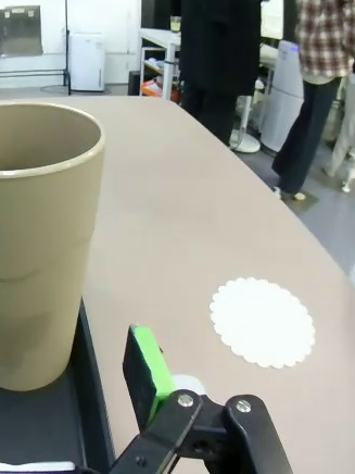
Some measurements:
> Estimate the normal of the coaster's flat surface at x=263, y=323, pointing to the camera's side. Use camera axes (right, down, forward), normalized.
(0.20, -0.80, -0.56)
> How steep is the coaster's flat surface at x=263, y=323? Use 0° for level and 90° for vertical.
0 degrees.
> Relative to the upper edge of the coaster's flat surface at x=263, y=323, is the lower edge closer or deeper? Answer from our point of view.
Closer.
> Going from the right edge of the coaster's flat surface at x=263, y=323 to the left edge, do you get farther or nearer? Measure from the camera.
Nearer.
